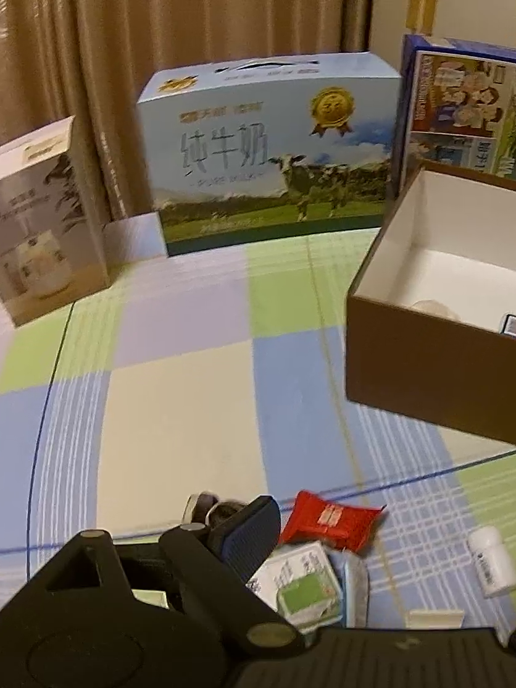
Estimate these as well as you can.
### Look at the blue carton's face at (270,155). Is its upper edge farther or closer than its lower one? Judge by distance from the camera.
closer

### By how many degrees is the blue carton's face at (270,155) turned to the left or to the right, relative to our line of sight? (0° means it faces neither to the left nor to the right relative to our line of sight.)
right by 5 deg

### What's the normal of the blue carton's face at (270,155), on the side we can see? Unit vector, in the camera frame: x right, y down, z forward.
[0.11, 0.71, -0.69]

